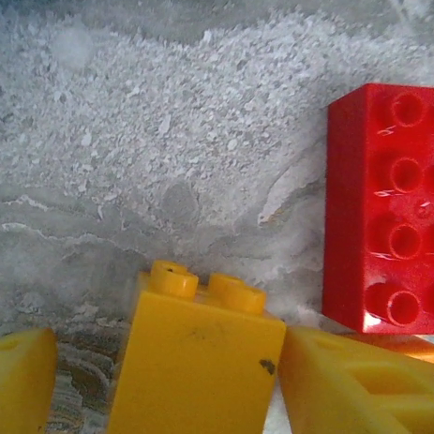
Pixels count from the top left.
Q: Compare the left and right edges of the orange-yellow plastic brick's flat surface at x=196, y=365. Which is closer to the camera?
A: left
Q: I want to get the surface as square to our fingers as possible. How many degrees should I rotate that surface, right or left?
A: turn it left by 5°
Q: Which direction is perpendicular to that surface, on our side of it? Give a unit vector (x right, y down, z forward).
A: [0.21, -0.02, -0.98]
